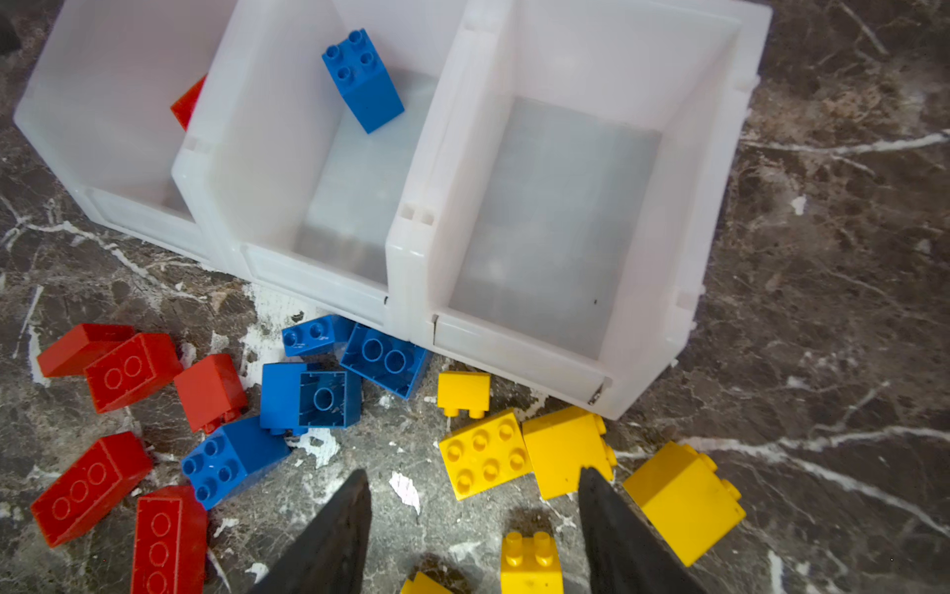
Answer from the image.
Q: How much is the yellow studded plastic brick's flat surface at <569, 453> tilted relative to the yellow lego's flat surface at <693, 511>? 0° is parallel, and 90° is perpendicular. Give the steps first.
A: Normal (right, down, forward): x=-0.12, y=-0.13, z=-0.98
Other normal: x=-0.12, y=-0.13, z=-0.98
Result: 0 degrees.
